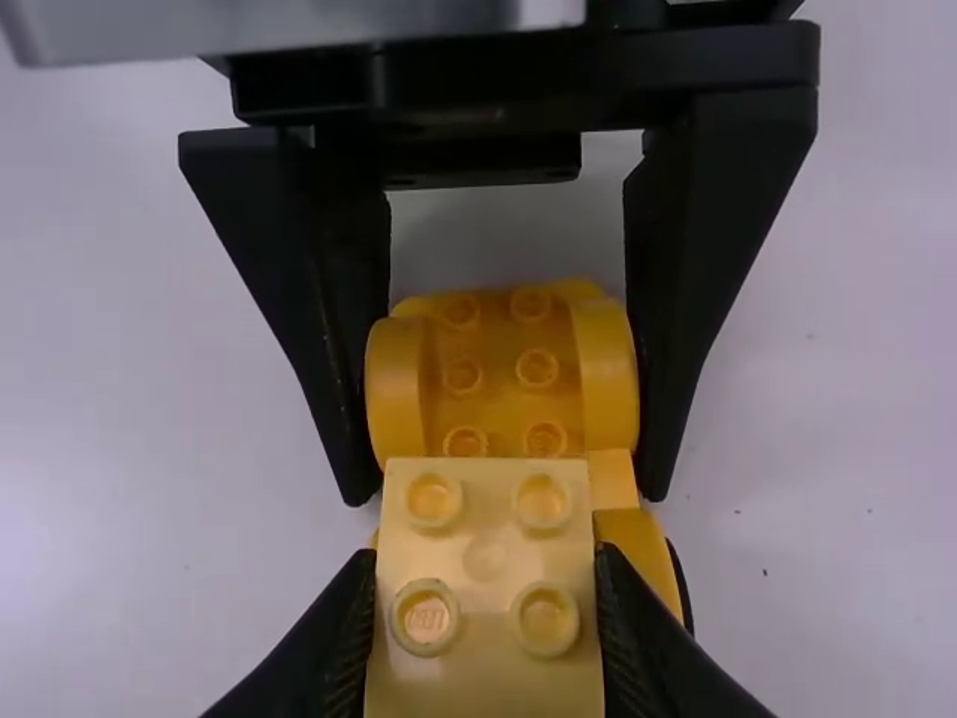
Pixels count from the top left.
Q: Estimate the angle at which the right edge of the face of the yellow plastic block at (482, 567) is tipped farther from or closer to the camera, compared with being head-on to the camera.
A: closer by 1 degree
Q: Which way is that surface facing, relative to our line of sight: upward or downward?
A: up
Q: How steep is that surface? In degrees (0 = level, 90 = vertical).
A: 5 degrees
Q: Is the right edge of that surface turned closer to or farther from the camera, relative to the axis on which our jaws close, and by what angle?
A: 0 degrees
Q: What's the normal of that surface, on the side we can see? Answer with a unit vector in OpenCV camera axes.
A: [-0.02, -0.48, -0.88]
